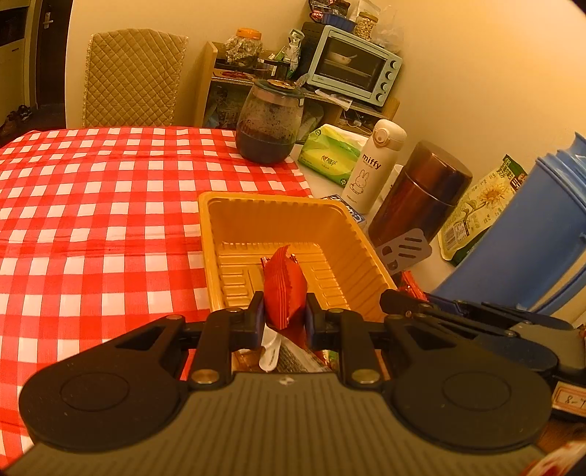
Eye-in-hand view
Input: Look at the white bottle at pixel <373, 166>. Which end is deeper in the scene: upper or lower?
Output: lower
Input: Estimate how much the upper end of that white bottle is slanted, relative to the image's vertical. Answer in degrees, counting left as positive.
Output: -25
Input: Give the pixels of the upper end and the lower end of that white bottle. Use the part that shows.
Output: <393, 122> and <352, 209>
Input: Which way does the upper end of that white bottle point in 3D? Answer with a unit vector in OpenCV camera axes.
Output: x=0.27, y=-0.71, z=-0.64
